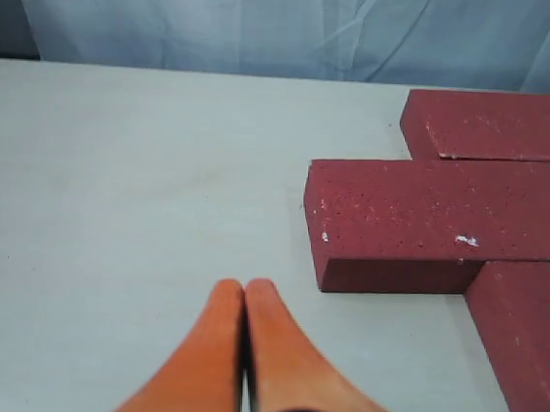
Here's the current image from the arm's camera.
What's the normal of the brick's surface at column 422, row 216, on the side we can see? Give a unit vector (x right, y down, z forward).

x=0.10, y=-0.68, z=-0.73

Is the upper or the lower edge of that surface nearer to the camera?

lower

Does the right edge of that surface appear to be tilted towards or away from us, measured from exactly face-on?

away

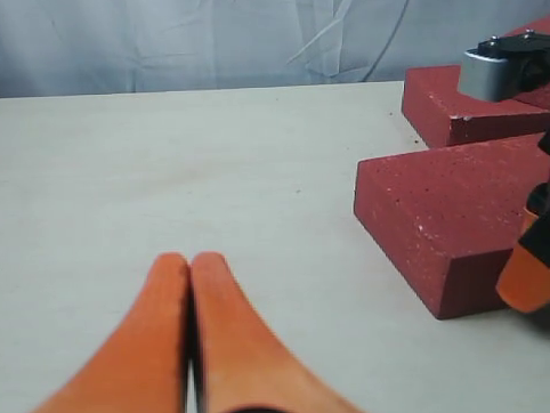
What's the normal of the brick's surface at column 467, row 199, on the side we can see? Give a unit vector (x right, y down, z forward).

x=-0.02, y=-0.85, z=-0.53

